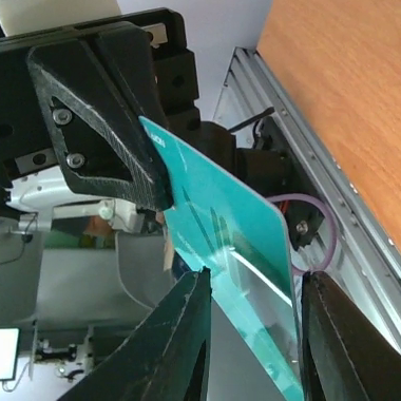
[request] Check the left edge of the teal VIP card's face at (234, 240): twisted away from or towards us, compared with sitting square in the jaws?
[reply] Away.
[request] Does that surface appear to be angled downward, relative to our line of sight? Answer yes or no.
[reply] Yes.
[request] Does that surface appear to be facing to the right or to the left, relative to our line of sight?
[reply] Left.
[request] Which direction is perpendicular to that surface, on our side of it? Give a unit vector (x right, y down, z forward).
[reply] (-0.87, 0.37, -0.32)
